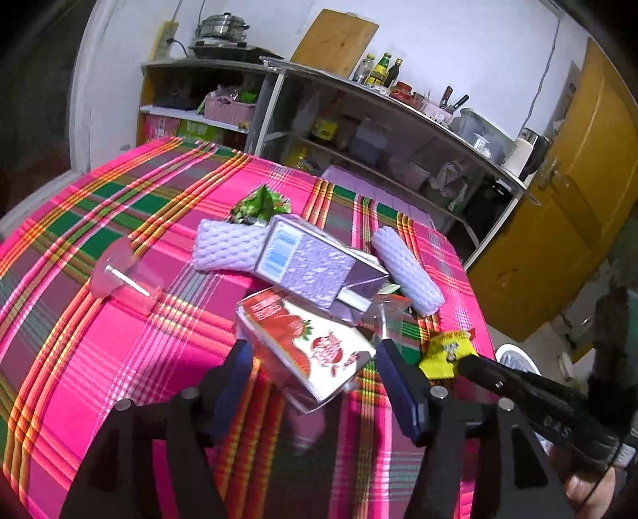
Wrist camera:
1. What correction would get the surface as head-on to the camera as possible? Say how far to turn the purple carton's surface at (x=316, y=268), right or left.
turn it right by 4°
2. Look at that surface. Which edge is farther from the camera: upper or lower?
lower
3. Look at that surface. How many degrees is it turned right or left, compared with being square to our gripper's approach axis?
left by 5°
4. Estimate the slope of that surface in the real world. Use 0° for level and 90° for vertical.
62°
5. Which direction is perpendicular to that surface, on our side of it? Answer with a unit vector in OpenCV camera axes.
(-0.07, 0.15, -0.99)
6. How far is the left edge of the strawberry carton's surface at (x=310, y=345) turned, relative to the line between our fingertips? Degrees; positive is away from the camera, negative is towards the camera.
-16
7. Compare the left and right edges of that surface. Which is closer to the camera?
left
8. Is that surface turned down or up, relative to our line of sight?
up
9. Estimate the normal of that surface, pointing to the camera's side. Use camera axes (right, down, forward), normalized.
(0.29, -0.78, -0.55)
